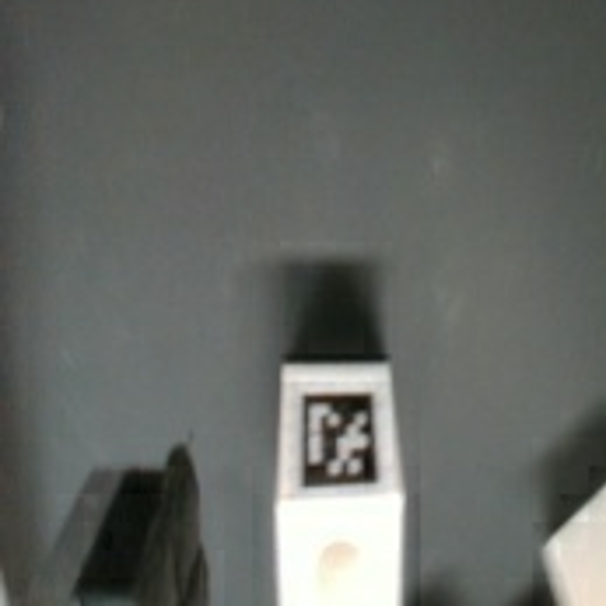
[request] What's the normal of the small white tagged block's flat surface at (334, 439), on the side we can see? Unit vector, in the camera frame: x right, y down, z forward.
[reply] x=-0.01, y=-0.81, z=-0.59
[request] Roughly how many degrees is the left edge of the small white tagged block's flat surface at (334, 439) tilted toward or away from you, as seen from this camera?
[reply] toward by 2°
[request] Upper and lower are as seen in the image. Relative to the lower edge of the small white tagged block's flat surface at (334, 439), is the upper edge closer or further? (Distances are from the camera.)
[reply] further
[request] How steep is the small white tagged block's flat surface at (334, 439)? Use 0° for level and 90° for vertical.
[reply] 88°
